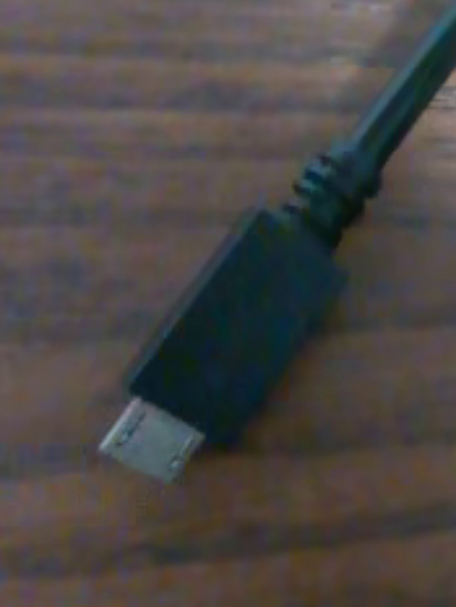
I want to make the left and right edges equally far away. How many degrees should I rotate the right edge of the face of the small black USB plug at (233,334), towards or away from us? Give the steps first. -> Normal (right, down, forward): [0.06, -0.06, -1.00]
Result: turn it 4° towards us
